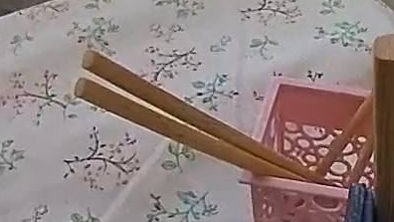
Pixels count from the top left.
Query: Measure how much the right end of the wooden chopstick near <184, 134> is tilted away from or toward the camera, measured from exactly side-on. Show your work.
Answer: Ends: right <294, 181>; left <75, 83>
Axis, left to right (right, down, forward): x=0.64, y=0.31, z=0.70
Result: 46 deg away
